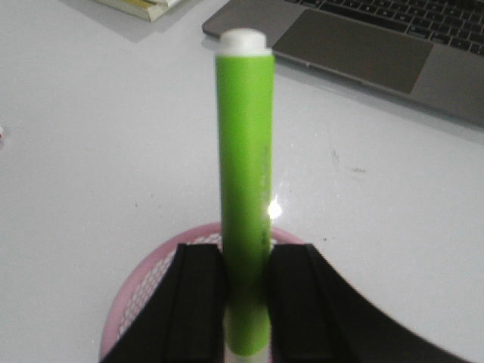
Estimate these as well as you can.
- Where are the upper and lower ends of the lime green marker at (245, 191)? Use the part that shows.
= (244, 29) and (247, 361)
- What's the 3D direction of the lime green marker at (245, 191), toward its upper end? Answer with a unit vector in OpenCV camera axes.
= (-0.01, -0.91, -0.41)
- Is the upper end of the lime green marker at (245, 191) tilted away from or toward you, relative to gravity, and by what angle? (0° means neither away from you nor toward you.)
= 32° away
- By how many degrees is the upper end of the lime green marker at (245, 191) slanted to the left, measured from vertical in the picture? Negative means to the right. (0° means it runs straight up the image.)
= 0
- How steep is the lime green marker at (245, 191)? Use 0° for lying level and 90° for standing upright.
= 58°
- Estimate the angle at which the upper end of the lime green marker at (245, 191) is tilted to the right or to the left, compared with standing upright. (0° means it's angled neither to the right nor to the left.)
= 1° right
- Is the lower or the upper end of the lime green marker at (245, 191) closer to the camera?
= upper
